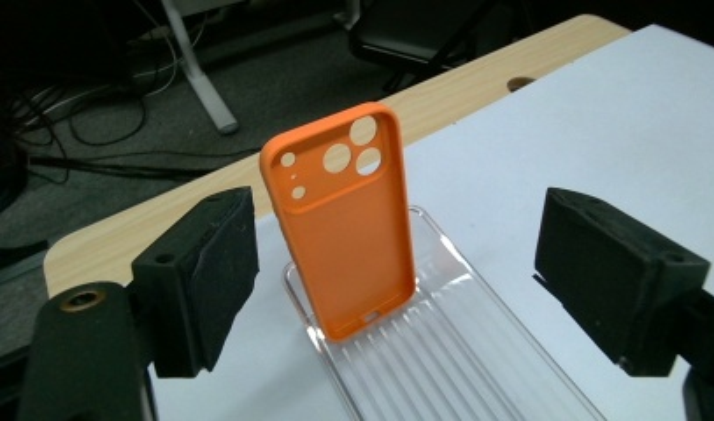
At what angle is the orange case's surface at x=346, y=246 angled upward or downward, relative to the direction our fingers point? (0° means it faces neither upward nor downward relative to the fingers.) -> Down by 13 degrees
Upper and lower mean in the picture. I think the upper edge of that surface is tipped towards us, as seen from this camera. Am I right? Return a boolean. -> True
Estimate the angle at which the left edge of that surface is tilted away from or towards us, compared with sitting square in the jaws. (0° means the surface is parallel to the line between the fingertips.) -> Towards by 28 degrees
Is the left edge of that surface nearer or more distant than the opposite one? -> Nearer
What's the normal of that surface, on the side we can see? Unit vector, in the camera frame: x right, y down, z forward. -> (0.44, 0.46, -0.77)
